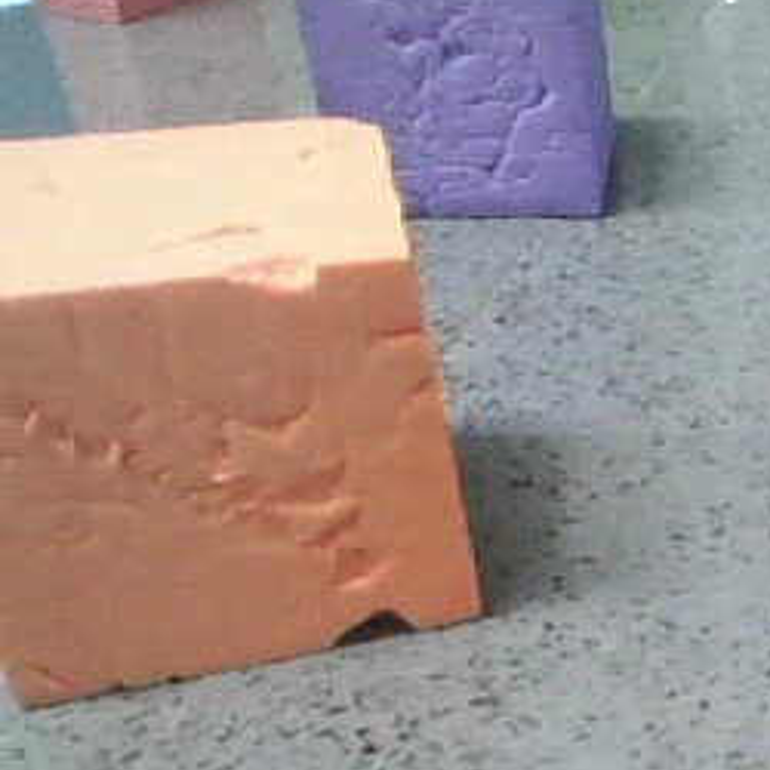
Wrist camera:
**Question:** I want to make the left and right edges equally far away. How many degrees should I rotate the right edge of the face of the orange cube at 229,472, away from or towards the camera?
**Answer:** 0°

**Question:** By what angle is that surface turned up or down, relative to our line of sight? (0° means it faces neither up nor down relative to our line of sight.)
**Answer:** 28° down

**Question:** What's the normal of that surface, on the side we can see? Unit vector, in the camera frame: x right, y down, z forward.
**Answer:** x=0.08, y=0.43, z=-0.90

